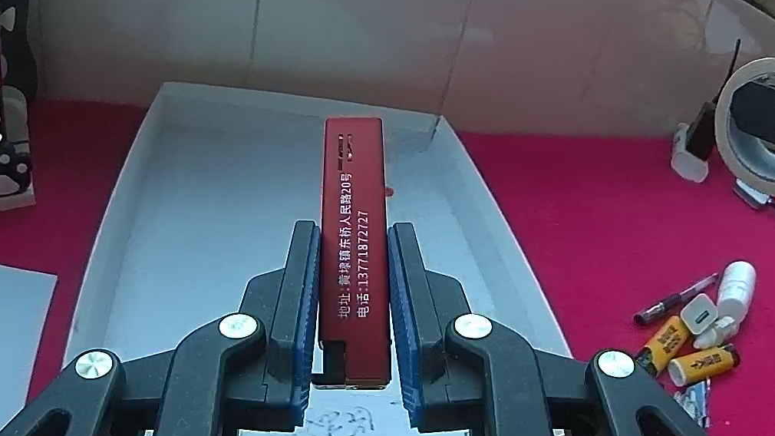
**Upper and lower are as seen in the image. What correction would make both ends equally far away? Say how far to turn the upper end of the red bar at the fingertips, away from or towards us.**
Turn it towards us by 28°.

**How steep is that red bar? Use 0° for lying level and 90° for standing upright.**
17°.

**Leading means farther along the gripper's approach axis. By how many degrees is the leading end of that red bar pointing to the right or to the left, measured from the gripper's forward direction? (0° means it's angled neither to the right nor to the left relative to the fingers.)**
0°.

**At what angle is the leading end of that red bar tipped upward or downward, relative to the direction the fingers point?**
Up by 34°.

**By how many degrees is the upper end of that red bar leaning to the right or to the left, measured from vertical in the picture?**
Left by 1°.

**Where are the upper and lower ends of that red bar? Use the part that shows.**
x=351, y=116 and x=355, y=390

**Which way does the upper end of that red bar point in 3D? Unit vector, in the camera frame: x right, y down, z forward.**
(-0.05, -0.86, 0.50)

